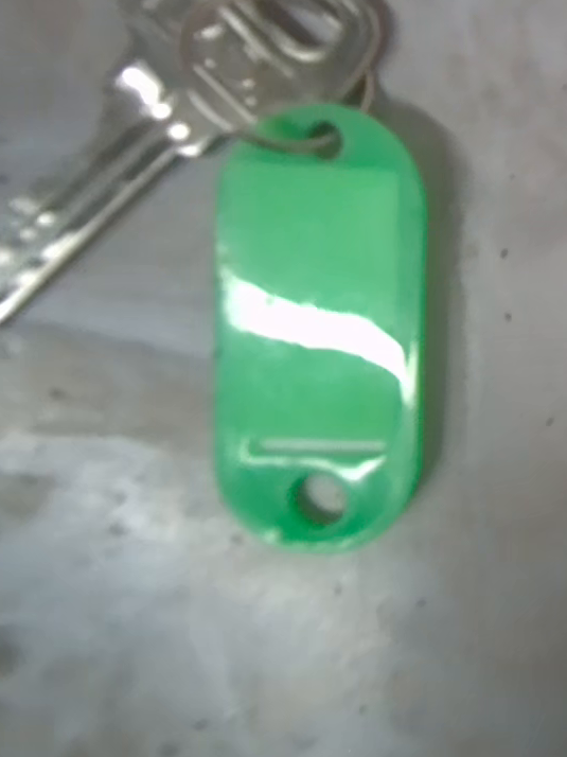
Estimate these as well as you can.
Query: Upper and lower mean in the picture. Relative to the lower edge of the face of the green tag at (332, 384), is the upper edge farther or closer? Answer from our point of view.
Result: closer
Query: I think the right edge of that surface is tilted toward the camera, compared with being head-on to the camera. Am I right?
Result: yes
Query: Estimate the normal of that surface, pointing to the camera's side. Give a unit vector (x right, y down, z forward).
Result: (-0.40, 0.24, -0.89)
